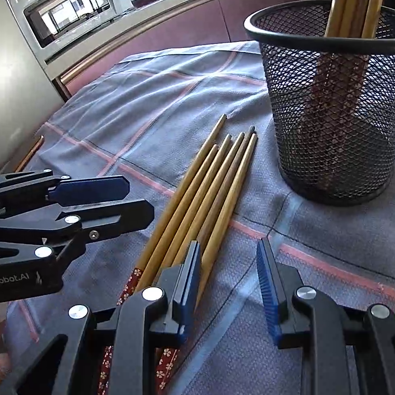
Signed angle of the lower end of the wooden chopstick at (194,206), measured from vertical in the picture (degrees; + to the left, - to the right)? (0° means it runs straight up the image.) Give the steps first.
Ends: lower (159,277); upper (231,136)
Result: 27
